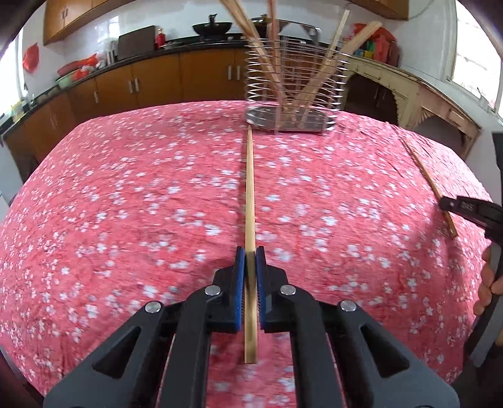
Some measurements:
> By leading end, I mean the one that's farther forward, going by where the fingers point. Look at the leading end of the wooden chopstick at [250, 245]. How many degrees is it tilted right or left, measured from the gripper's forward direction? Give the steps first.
Ends: upper [249, 126]; lower [251, 363]
Axis, lower to upper (right, down, forward): [-0.01, -0.72, 0.69]
Fingers: [-0.01, -0.26, 0.96]
Result: 0°
